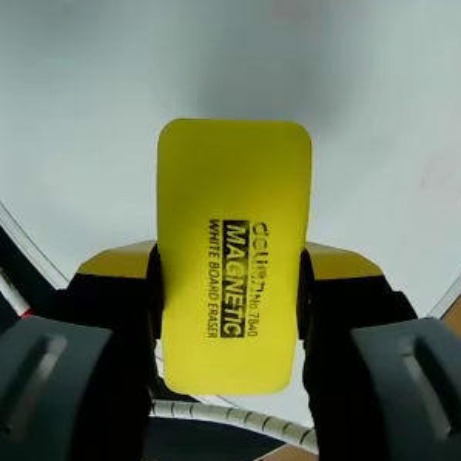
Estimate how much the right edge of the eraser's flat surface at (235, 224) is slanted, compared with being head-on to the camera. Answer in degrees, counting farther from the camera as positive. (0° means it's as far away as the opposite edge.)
3

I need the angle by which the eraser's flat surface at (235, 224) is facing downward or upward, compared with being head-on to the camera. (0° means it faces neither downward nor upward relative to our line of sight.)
downward by 8 deg

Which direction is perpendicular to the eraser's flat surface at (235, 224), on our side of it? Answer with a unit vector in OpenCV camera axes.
[0.04, 0.15, -0.99]

